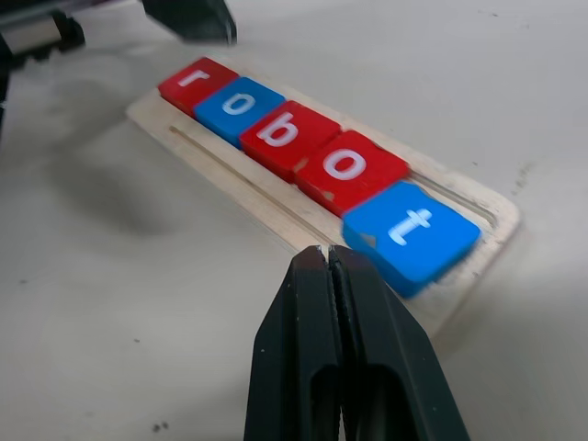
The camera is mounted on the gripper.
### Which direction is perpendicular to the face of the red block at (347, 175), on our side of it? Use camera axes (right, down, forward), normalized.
[-0.12, -0.55, -0.83]

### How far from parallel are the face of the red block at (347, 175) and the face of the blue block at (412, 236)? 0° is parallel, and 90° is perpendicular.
1°

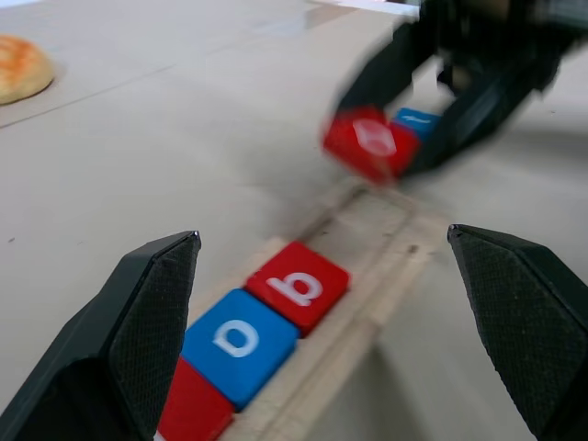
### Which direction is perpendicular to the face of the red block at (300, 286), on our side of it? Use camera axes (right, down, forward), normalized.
[0.07, -0.74, -0.67]

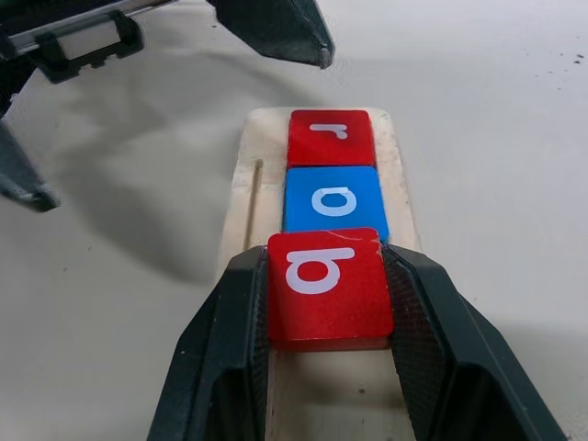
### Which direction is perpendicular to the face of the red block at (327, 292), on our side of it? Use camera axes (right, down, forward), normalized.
[-0.03, -0.61, -0.79]

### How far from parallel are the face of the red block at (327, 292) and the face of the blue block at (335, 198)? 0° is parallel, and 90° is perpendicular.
1°

